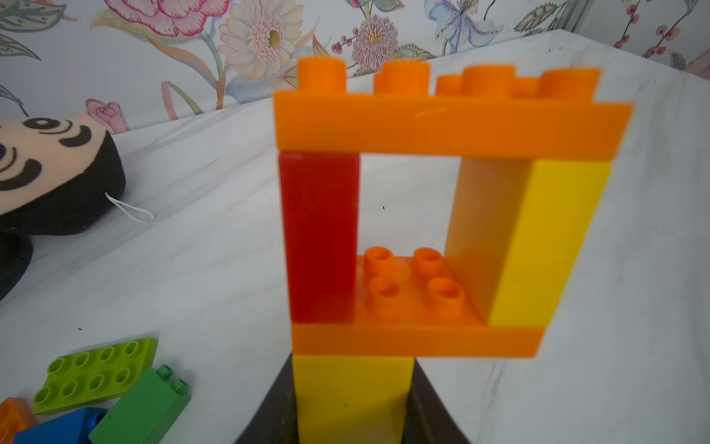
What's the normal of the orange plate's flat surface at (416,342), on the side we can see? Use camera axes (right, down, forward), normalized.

x=0.01, y=0.32, z=-0.95

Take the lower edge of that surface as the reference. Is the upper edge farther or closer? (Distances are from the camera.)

closer

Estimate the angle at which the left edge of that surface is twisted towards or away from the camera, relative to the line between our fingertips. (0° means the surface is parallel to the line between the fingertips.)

0 deg

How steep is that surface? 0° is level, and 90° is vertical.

57 deg

